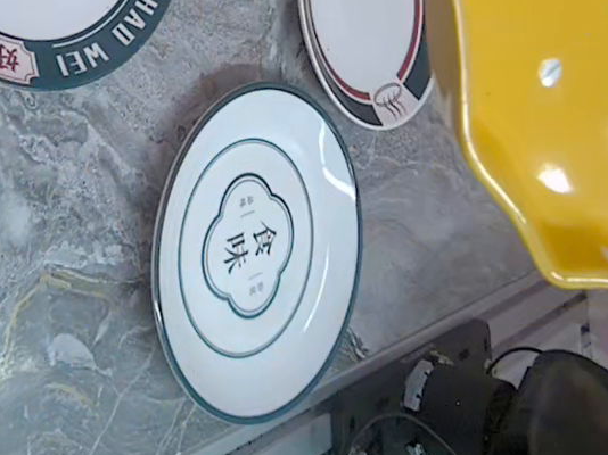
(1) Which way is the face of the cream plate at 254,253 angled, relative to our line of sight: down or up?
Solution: down
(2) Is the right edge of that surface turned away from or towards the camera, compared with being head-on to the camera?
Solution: away
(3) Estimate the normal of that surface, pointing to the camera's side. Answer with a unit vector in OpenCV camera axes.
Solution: x=0.76, y=0.11, z=-0.64
